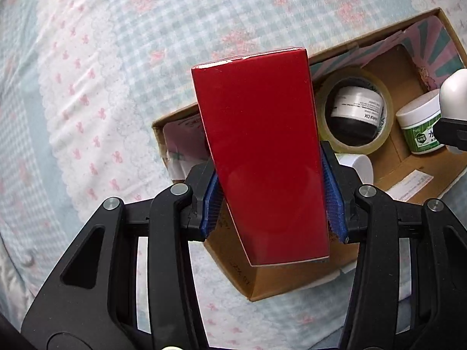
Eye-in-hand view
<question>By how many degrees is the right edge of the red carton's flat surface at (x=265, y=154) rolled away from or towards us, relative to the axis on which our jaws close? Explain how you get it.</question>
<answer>Normal (right, down, forward): (-0.13, 0.45, -0.88)
Line between the fingertips: (0.99, 0.03, -0.15)
Result: 1° away from us</answer>
